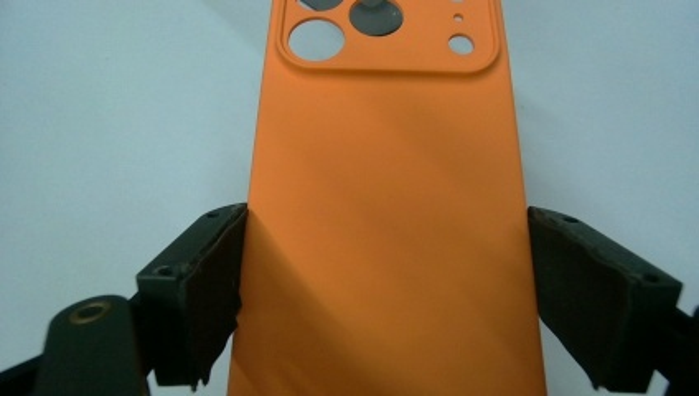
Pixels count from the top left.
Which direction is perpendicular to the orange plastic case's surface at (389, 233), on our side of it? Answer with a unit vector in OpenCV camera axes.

(-0.03, -0.25, -0.97)

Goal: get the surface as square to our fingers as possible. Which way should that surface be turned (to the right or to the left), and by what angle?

Turn it right by 3°

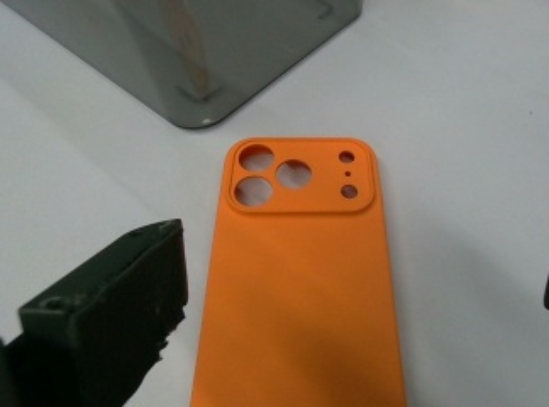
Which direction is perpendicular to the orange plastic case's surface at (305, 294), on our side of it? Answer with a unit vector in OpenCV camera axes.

(-0.08, -0.49, -0.87)

